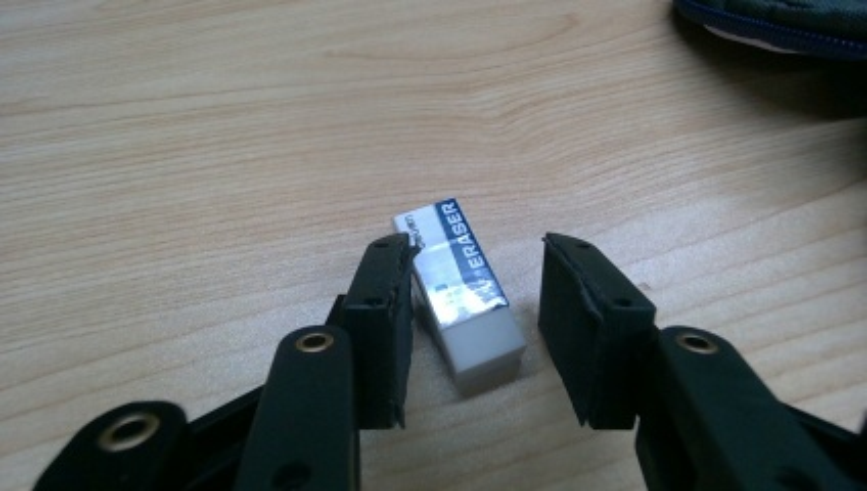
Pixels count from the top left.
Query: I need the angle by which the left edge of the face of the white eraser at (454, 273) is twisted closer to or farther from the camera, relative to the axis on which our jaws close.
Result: Farther from the camera by 1 deg.
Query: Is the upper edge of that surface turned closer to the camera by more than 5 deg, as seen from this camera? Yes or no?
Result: No.
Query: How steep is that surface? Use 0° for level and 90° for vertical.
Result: 1 deg.
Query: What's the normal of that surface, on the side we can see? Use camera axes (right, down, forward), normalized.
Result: x=-0.02, y=-0.49, z=-0.87
